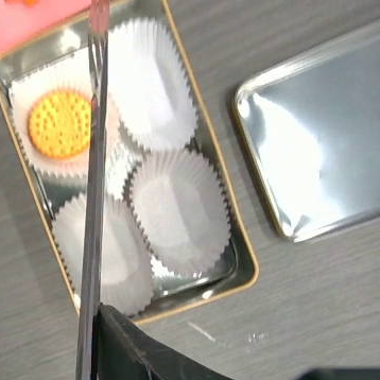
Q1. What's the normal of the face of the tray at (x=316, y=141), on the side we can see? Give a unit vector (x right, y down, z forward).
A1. [0.21, -0.05, -0.98]

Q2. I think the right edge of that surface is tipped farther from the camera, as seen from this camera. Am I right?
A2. yes

